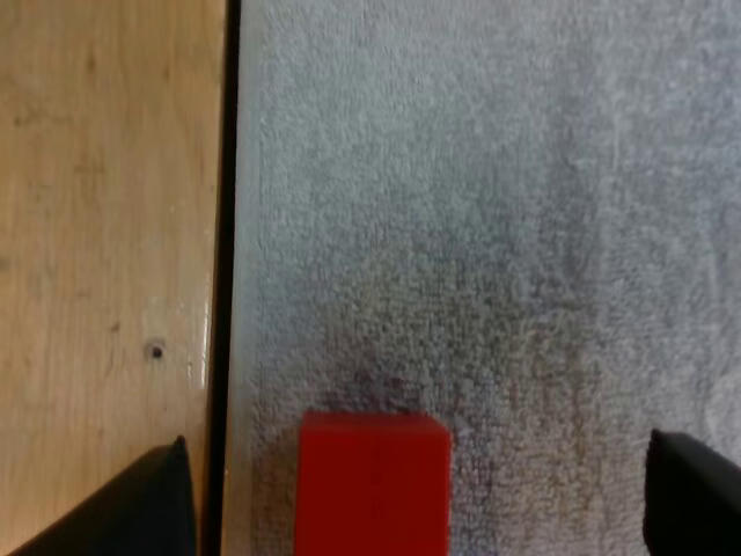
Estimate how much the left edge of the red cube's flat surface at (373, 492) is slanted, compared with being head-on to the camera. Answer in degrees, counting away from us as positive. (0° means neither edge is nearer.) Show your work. Normal (right, down, forward): (0.06, -0.13, -0.99)
Result: -4
